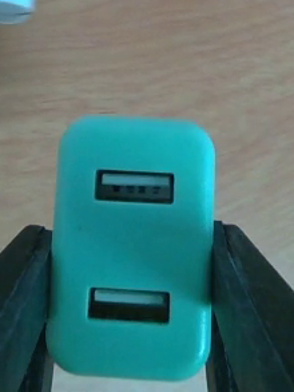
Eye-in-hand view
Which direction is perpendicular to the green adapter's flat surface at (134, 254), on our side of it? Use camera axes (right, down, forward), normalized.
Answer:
[0.01, 0.05, -1.00]
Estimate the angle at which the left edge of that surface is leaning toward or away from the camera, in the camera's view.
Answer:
1 degree away
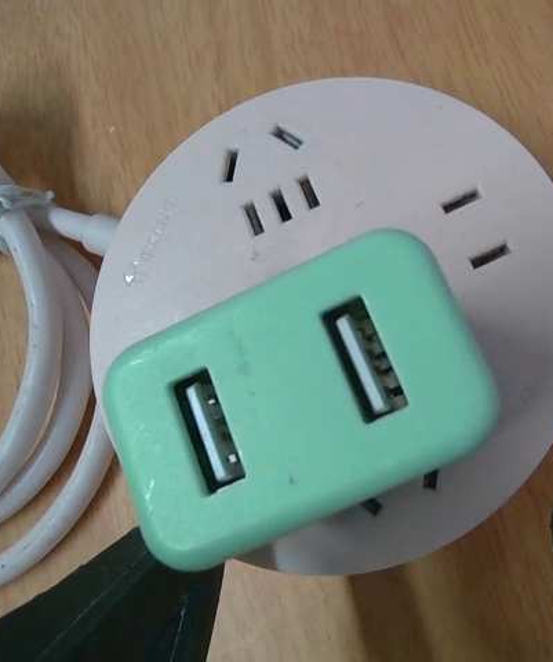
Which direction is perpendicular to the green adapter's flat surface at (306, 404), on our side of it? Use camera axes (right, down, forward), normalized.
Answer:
[-0.34, -0.18, -0.92]
